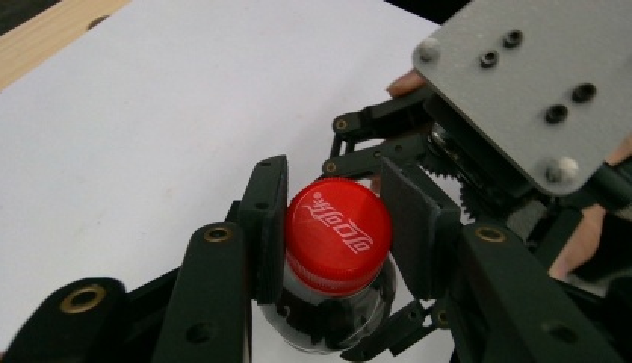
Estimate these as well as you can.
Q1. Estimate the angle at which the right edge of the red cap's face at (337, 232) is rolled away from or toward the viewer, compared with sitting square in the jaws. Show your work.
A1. Normal (right, down, forward): (0.06, -0.50, -0.86)
Line between the fingertips: (1.00, 0.00, 0.01)
Result: 3° away from the viewer

